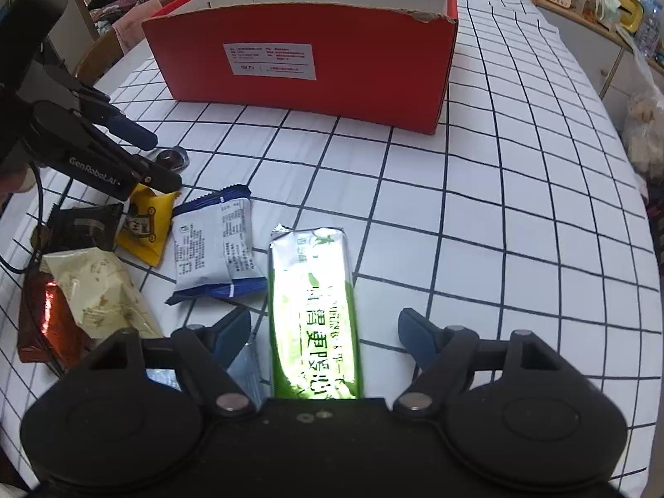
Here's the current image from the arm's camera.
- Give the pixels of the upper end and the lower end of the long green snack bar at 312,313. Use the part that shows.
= 308,223 and 317,402
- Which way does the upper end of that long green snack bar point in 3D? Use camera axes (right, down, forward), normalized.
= [-0.07, -0.88, 0.47]
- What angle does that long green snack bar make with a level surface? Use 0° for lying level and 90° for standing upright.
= 1 deg
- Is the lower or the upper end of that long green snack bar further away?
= upper
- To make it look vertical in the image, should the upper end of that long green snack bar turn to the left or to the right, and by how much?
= turn it right by 3 deg
